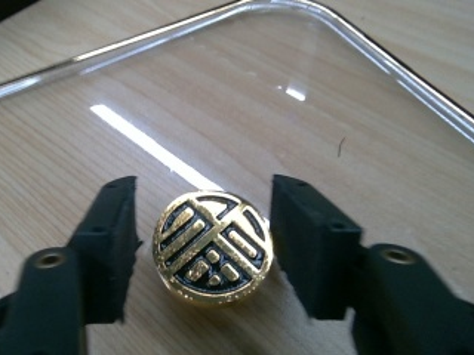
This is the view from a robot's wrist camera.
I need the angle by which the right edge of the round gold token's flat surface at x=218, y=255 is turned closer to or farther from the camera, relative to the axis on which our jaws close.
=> closer by 2 degrees
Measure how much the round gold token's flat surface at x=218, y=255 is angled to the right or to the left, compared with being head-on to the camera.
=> right by 5 degrees
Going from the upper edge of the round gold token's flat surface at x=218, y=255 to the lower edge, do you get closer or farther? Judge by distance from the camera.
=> closer
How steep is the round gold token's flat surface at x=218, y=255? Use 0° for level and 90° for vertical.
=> 1 degree
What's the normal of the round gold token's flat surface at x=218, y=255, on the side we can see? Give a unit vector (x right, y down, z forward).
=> [0.12, -0.53, -0.84]
